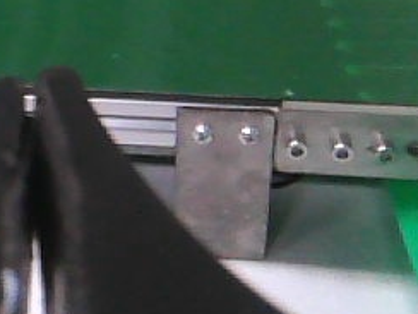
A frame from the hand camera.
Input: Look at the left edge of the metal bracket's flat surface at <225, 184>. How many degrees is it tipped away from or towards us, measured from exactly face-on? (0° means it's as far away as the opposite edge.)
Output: 2° towards.
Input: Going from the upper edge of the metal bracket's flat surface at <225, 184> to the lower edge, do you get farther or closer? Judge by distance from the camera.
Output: Farther.
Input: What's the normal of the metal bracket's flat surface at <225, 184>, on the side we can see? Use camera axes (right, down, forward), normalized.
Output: x=0.02, y=0.67, z=-0.74
